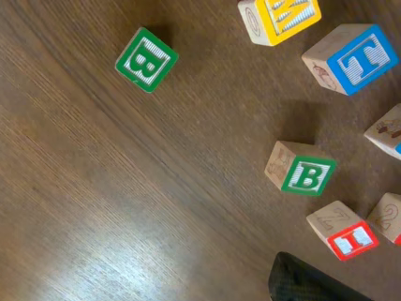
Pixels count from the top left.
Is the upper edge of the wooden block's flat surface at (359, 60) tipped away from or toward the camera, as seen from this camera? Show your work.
Normal (right, down, forward): (0.21, 0.38, -0.90)
Result: toward
